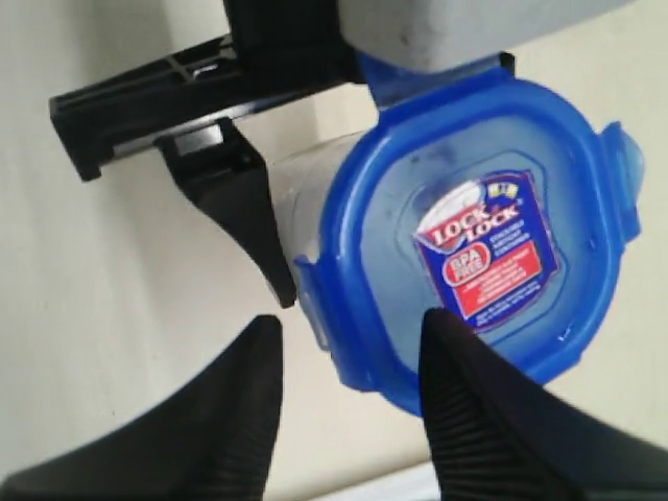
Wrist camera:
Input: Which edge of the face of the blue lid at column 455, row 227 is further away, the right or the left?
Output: right
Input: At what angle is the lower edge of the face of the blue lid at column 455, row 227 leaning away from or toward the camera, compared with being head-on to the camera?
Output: 7° away
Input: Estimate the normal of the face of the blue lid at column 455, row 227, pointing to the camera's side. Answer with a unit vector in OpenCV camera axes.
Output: [0.36, 0.14, -0.92]
